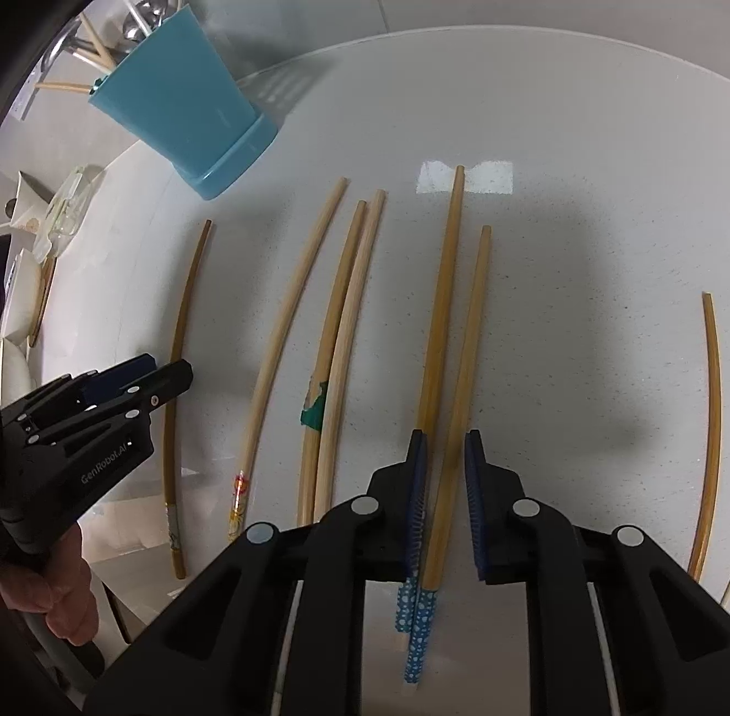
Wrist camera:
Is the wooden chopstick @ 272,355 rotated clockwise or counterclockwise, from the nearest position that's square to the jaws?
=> CW
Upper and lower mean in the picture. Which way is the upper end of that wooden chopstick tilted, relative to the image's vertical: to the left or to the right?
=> right
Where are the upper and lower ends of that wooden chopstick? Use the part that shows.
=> 345,178 and 235,542
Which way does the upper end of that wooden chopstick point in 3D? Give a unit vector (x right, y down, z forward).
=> [0.30, -0.95, 0.07]
